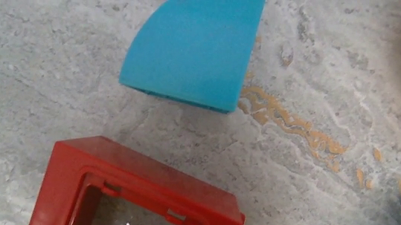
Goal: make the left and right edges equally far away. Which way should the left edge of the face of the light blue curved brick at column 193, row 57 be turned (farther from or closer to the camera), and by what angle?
turn it 4 degrees closer to the camera

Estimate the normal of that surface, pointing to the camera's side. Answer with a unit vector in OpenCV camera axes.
(-0.05, -0.04, -1.00)

